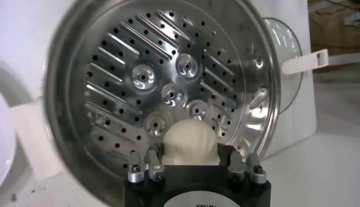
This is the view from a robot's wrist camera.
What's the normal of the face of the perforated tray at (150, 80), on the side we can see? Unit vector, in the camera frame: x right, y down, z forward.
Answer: (0.38, 0.09, -0.92)
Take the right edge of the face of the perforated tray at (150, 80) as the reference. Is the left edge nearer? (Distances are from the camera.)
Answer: Yes.
